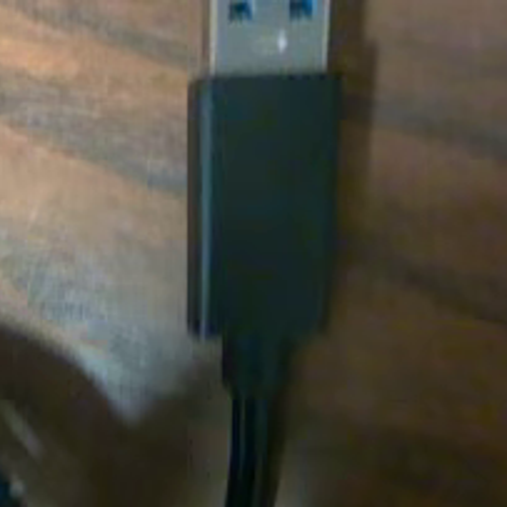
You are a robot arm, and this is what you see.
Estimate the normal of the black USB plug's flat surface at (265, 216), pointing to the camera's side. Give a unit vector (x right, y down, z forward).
x=0.08, y=-0.03, z=-1.00
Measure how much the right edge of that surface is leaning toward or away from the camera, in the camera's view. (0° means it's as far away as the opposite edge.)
away from the camera by 5 degrees
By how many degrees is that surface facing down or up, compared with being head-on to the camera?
up by 4 degrees
